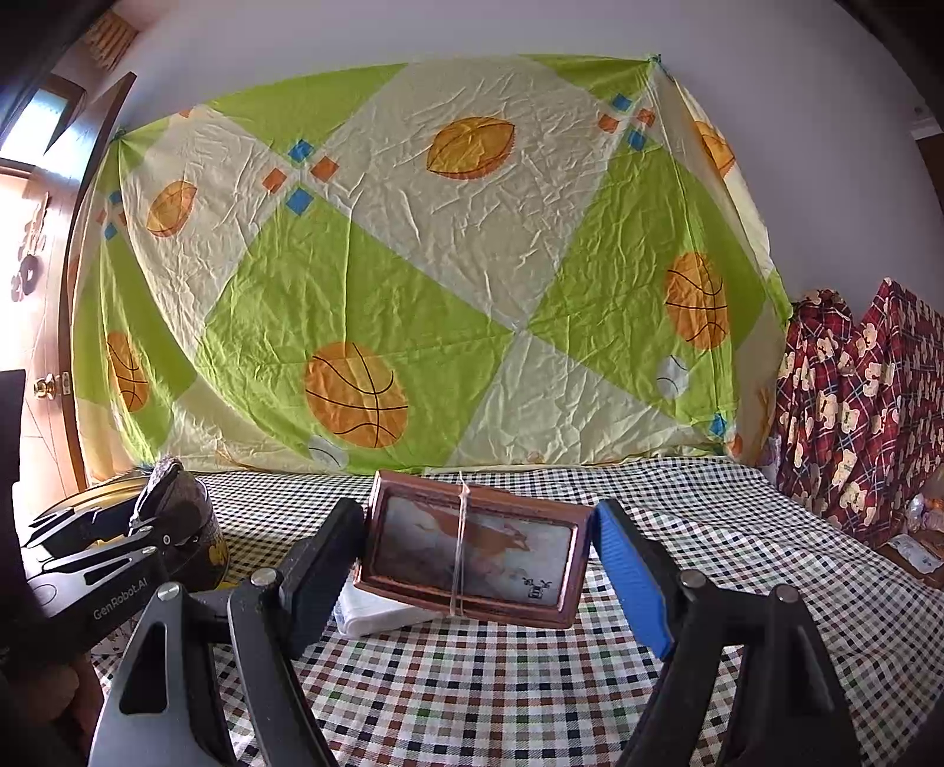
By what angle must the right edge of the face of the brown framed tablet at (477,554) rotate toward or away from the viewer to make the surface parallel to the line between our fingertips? turn it 1 deg away from the viewer
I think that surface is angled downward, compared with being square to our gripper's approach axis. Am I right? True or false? false
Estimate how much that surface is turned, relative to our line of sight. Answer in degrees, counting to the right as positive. -1
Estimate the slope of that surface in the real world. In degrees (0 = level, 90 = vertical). 62 deg
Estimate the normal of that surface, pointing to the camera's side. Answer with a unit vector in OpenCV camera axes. (-0.03, -0.37, -0.93)
